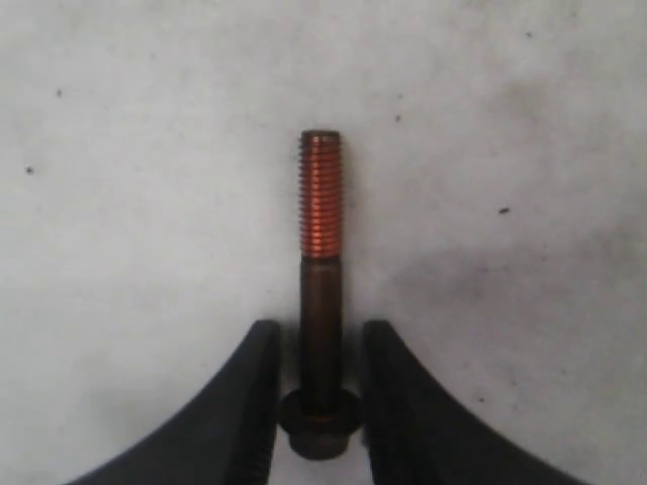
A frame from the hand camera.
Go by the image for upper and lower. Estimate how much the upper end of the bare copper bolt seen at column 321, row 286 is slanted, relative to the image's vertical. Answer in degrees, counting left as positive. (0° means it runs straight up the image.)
0

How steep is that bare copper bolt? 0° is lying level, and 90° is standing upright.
6°

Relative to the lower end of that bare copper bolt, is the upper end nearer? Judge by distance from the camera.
yes

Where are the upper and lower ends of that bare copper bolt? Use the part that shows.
column 321, row 130 and column 320, row 459

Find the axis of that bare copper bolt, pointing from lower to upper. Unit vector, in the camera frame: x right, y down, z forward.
(0.01, -0.97, -0.24)

